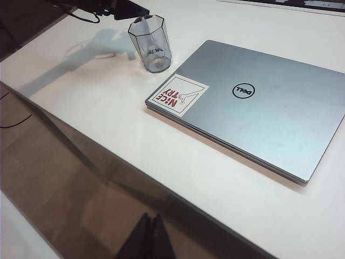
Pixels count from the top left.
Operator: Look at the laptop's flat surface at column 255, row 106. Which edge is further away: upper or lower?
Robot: upper
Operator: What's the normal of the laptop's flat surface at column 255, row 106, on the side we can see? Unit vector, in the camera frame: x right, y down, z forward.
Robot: x=-0.23, y=-0.60, z=-0.77
